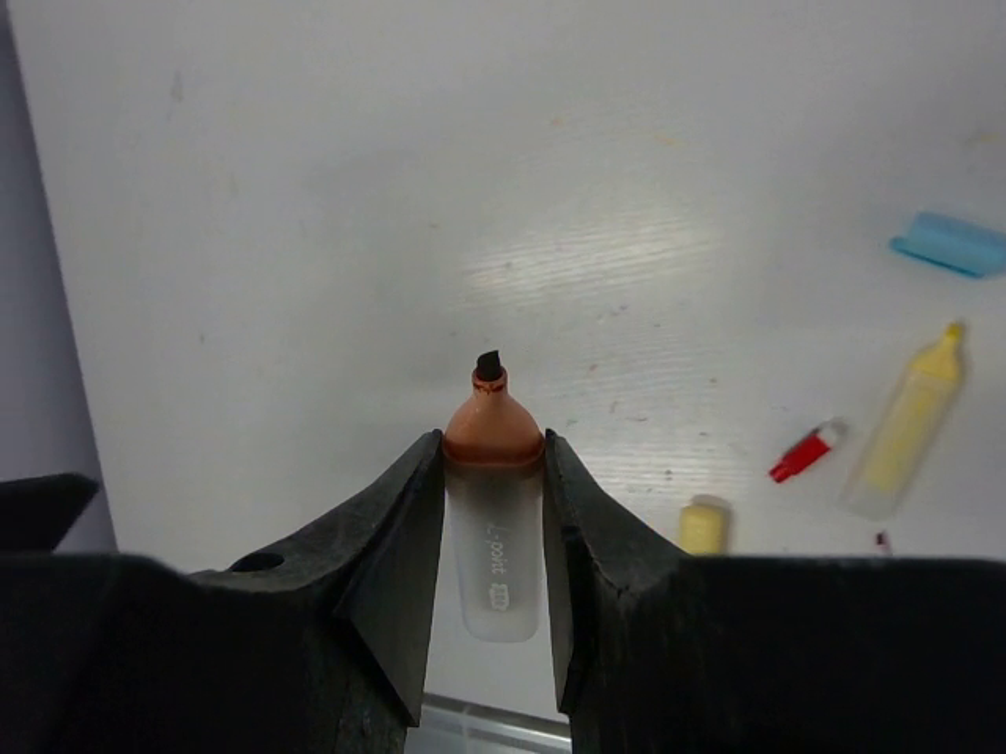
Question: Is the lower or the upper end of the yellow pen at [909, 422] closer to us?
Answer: The upper end.

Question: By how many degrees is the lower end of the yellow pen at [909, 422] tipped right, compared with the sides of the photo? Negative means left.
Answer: -27

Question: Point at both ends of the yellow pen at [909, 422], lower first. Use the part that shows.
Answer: [862, 515] and [959, 324]

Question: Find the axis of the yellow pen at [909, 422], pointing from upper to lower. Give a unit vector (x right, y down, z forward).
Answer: x=-0.25, y=0.91, z=0.32

